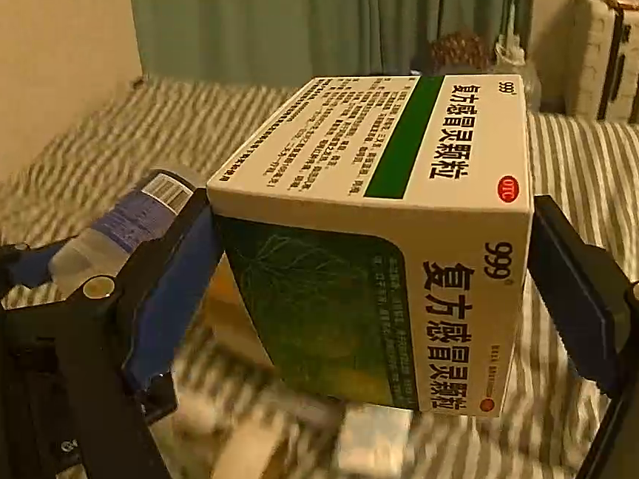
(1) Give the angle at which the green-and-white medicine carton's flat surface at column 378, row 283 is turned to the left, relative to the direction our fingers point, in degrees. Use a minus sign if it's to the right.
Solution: 15
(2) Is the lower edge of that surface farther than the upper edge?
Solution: yes
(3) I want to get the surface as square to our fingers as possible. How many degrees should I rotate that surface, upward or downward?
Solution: turn it 5° upward
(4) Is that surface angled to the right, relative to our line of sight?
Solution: no
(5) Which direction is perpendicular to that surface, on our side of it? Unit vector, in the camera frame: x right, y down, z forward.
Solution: x=-0.35, y=0.62, z=-0.70
